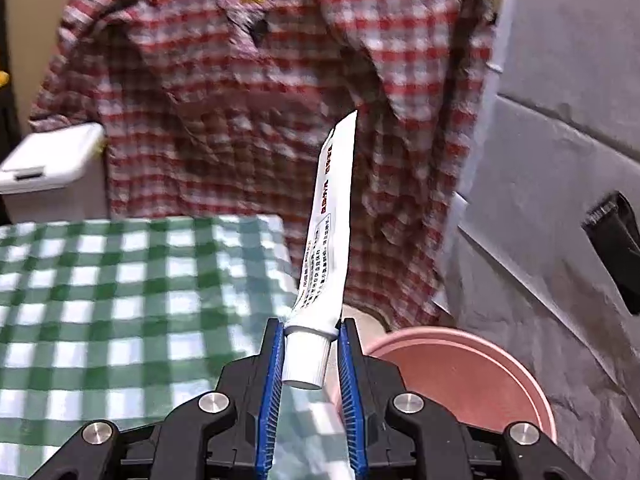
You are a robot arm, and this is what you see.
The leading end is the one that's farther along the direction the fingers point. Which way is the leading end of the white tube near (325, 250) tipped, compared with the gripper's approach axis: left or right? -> right
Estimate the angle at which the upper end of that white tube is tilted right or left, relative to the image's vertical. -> right by 9 degrees
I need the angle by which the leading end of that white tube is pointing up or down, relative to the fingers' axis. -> up by 32 degrees
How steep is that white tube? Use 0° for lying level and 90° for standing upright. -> 12 degrees
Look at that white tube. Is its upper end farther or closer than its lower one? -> farther
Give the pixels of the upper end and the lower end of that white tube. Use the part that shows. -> (346, 111) and (304, 388)
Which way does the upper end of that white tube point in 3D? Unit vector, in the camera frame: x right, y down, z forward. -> [0.12, -0.74, 0.66]
